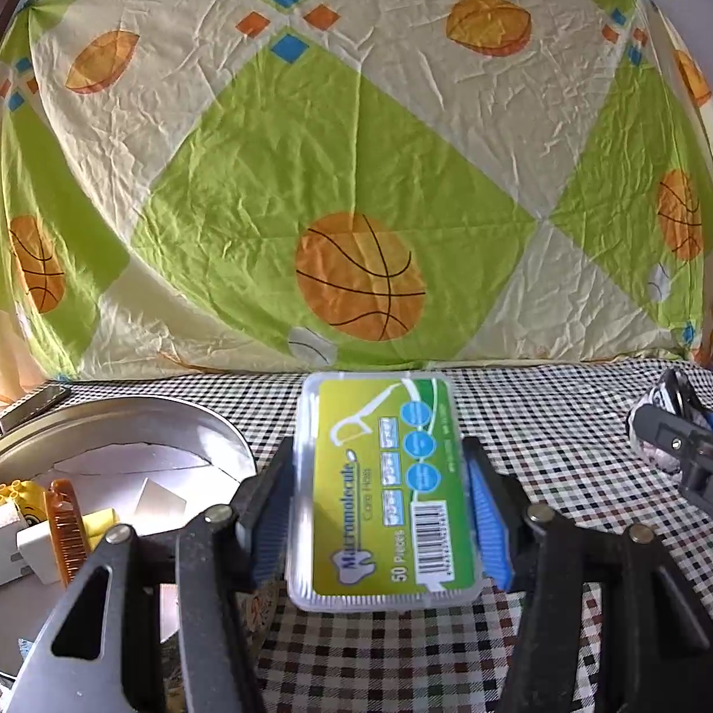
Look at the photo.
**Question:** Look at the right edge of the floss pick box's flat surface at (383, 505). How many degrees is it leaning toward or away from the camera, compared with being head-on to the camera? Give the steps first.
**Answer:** Normal (right, down, forward): x=-0.01, y=-0.61, z=-0.79
Result: away by 3°

